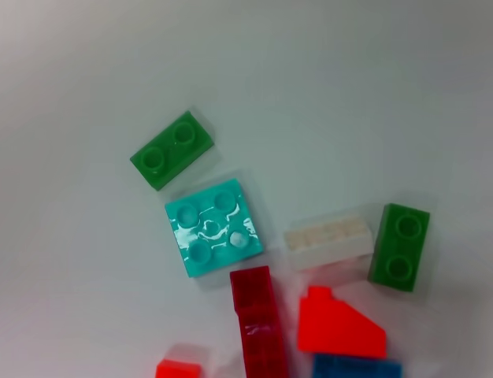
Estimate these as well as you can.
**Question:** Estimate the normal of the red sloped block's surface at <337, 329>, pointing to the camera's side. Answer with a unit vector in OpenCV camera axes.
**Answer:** [-0.05, -0.13, -0.99]

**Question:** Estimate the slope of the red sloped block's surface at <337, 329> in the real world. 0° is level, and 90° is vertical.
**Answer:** 1 degree.

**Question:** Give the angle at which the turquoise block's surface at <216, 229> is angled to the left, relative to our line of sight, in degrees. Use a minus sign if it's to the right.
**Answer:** 6

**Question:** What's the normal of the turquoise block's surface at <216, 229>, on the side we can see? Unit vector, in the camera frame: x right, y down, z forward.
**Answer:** [-0.04, -0.17, -0.99]

